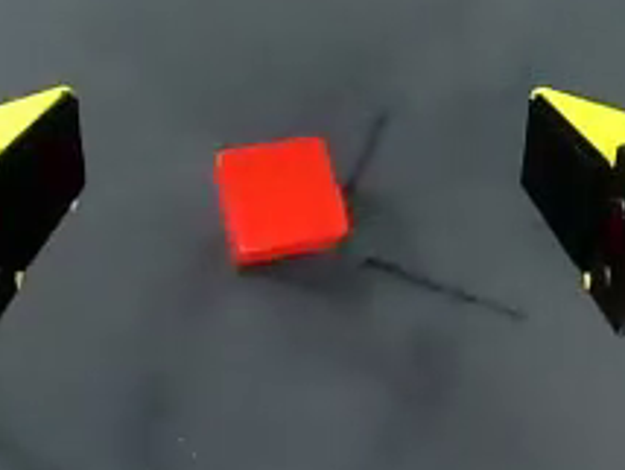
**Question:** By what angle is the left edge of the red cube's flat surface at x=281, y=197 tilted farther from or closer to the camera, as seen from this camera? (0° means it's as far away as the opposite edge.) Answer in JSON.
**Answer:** {"direction": "closer", "degrees": 8}

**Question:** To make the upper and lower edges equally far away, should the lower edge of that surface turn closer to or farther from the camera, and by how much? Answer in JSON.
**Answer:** {"turn": "farther", "degrees": 15}

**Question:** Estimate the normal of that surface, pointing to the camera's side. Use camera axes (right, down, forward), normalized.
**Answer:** (0.17, -0.20, -0.96)

